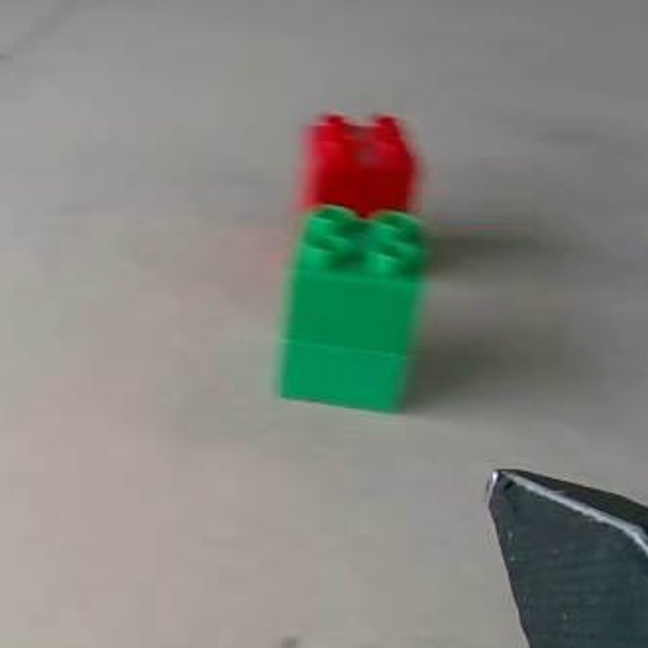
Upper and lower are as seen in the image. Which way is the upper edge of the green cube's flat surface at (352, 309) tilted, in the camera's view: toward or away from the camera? toward
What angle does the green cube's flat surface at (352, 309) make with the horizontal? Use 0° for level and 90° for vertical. 82°
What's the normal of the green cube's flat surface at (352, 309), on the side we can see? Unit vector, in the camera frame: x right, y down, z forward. [-0.03, 0.41, -0.91]
